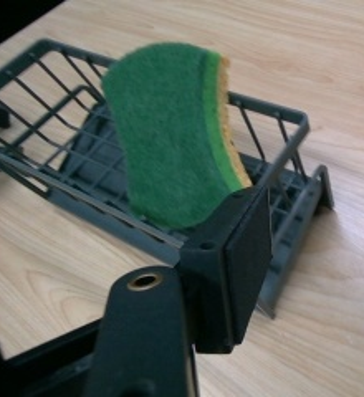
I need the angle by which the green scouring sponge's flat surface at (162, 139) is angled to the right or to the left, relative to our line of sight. 46 degrees left
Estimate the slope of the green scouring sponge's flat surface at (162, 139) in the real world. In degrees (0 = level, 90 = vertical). 40 degrees
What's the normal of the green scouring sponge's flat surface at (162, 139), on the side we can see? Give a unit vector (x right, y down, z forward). (-0.68, 0.12, -0.72)
